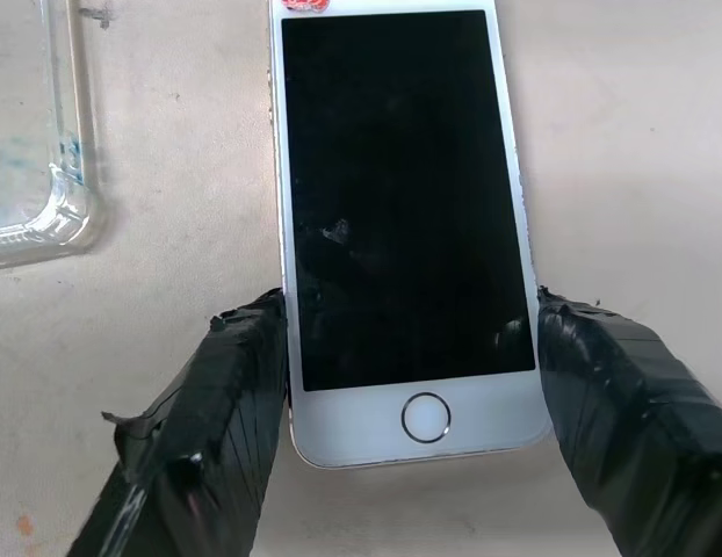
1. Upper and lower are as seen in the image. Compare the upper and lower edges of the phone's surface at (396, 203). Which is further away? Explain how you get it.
Normal (right, down, forward): [0.05, -0.13, -0.99]
Result: the upper edge
